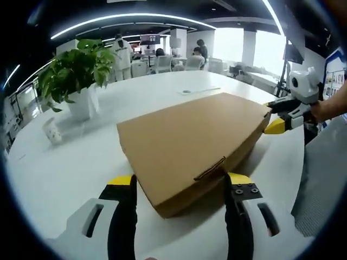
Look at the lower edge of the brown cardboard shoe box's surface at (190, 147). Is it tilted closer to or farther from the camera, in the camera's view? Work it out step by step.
Normal (right, down, forward): [-0.05, -0.81, -0.59]
Result: Closer
